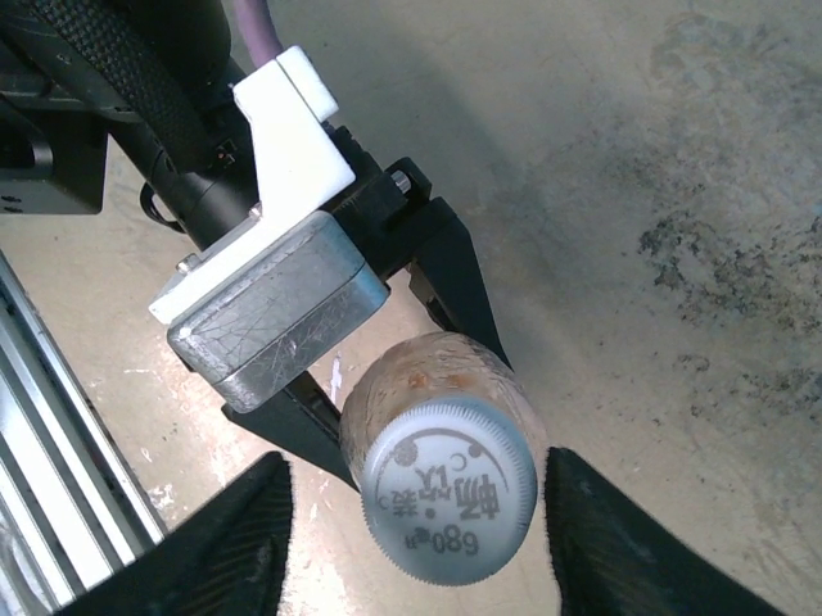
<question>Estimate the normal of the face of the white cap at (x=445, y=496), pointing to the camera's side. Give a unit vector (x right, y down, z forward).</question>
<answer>[-0.11, -0.01, -0.99]</answer>
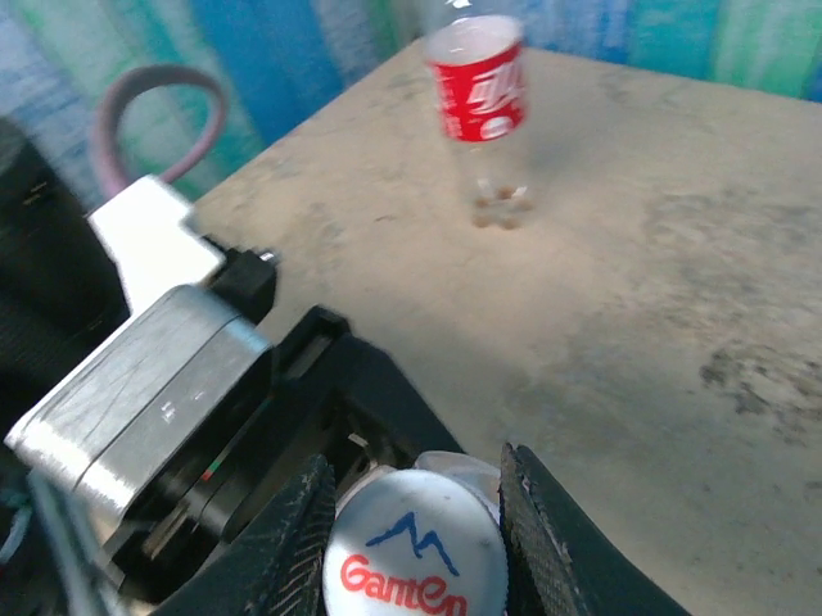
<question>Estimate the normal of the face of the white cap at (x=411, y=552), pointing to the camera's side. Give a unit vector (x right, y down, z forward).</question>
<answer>[-0.04, -0.60, -0.80]</answer>
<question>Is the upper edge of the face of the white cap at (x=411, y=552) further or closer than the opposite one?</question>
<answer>further</answer>
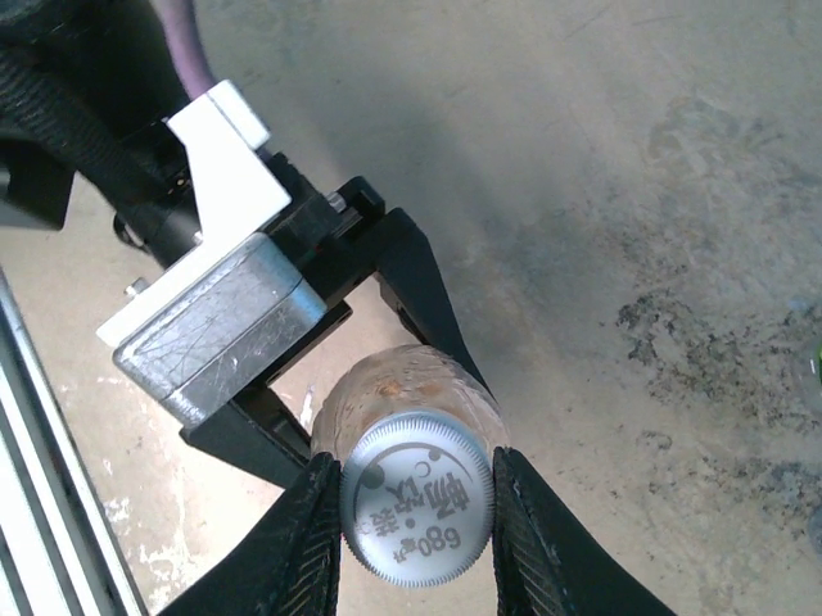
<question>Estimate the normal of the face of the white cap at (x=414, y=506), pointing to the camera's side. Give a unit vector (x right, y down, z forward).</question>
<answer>[0.01, -0.07, -1.00]</answer>
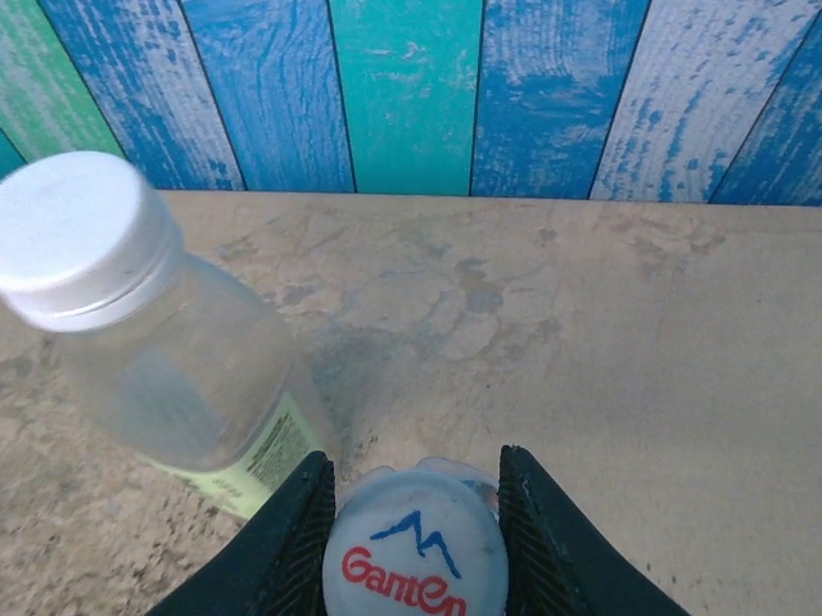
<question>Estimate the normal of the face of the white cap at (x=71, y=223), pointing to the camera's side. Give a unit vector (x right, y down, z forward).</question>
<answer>[-0.02, -0.47, -0.88]</answer>
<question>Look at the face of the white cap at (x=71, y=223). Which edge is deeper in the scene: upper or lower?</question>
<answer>upper</answer>
